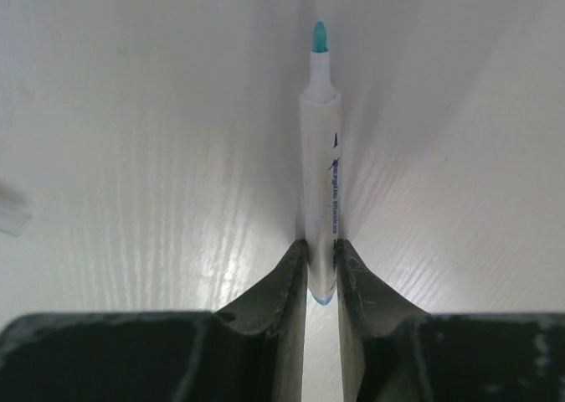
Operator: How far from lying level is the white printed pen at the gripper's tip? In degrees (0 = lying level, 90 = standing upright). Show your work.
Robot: Ends: upper <319, 22>; lower <321, 304>
Axis, lower to upper (right, down, forward): (-0.07, -0.81, -0.59)
Up: (0.00, 0.60, -0.80)
Result: 1 degree.
